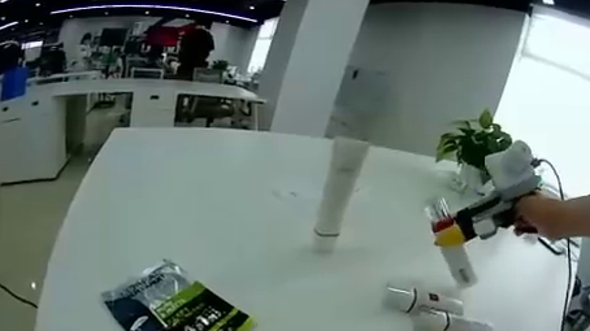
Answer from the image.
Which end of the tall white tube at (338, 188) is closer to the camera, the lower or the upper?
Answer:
Upper.
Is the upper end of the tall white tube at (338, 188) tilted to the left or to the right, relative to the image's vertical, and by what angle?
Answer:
17 degrees right.
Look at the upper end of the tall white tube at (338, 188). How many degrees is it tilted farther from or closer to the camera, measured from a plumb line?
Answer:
2 degrees farther.
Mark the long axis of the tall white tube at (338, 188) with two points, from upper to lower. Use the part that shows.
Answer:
(354, 138) and (323, 238)
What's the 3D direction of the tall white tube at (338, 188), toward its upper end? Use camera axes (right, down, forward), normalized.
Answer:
[0.23, -0.93, -0.27]
